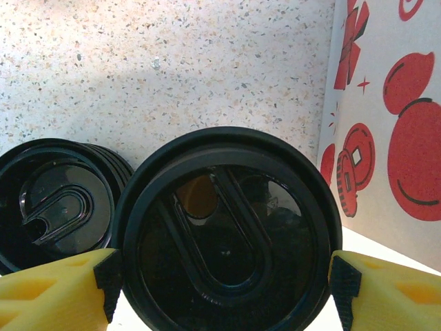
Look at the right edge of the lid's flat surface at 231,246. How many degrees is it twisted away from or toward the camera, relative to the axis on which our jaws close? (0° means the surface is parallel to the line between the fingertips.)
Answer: 0 degrees
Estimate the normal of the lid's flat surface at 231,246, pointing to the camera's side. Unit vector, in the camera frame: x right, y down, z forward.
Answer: x=-0.03, y=0.02, z=-1.00
